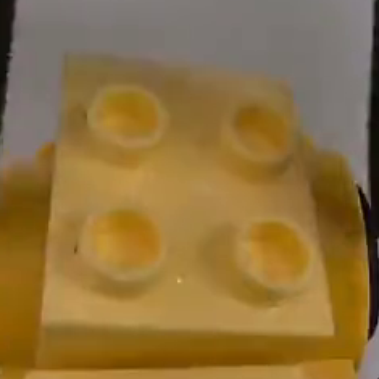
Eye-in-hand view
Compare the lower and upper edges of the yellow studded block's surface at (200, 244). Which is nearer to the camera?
lower
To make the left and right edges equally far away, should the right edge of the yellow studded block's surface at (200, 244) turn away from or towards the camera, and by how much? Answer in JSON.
{"turn": "towards", "degrees": 8}
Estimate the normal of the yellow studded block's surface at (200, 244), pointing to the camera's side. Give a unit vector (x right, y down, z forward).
x=0.12, y=-0.46, z=-0.88
